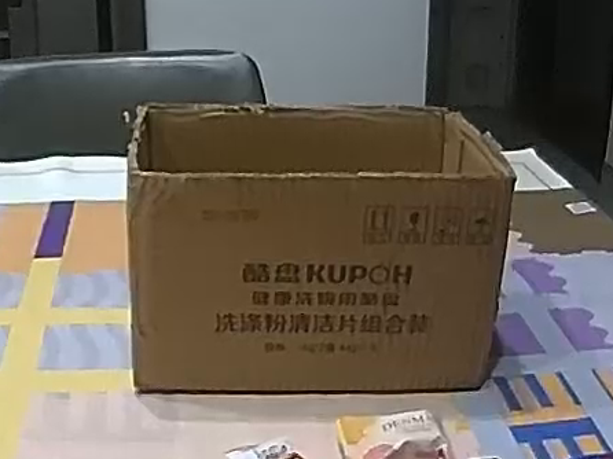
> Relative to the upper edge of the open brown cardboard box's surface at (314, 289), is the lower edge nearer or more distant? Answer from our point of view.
more distant
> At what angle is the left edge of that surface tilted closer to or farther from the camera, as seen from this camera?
closer to the camera by 7°
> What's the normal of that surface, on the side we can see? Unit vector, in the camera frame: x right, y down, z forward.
x=0.10, y=0.42, z=-0.90
